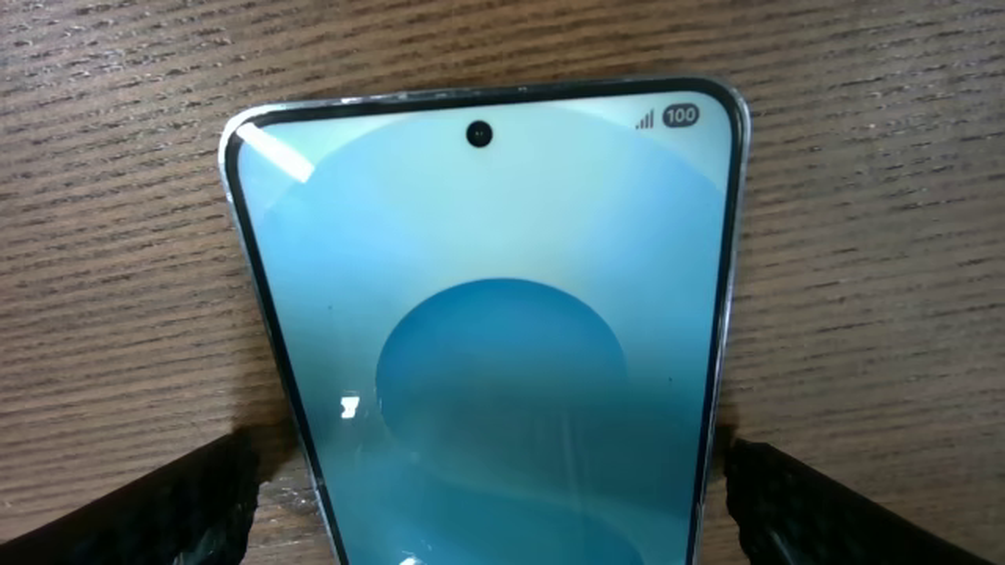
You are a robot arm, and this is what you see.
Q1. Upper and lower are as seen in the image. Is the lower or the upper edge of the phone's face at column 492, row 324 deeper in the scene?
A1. Lower

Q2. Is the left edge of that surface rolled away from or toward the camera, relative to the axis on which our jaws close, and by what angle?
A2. 2° toward

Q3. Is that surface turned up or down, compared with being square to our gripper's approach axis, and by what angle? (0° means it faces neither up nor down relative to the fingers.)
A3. 3° up

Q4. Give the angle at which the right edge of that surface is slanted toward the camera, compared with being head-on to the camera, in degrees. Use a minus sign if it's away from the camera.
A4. -1

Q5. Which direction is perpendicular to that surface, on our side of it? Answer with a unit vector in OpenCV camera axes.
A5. (0.03, 0.38, -0.92)

